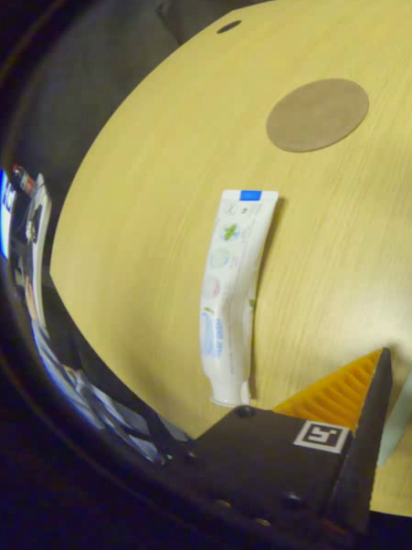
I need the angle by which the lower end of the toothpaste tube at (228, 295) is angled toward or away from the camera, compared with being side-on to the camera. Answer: 5° toward the camera.
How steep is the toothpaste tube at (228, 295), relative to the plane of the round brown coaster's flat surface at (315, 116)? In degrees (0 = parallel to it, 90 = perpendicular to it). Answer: 4°.
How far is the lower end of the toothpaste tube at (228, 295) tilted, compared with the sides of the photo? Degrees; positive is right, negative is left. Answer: -6
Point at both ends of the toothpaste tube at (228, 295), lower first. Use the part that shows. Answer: (229, 406) and (253, 186)
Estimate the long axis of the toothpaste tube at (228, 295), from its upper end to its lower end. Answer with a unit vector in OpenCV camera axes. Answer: (-0.20, 0.97, -0.13)
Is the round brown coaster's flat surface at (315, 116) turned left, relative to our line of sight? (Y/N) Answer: Y
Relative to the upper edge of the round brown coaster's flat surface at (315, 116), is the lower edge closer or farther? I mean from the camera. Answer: Closer.
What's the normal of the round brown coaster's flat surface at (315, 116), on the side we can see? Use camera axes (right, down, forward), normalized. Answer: (-0.66, -0.16, -0.74)
